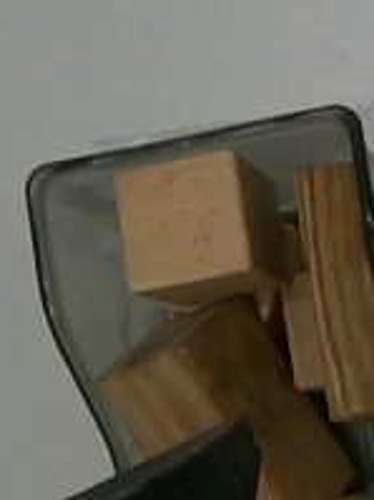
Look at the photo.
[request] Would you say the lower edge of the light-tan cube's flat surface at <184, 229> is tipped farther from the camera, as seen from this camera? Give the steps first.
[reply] Normal (right, down, forward): (-0.41, -0.15, -0.90)
Result: No
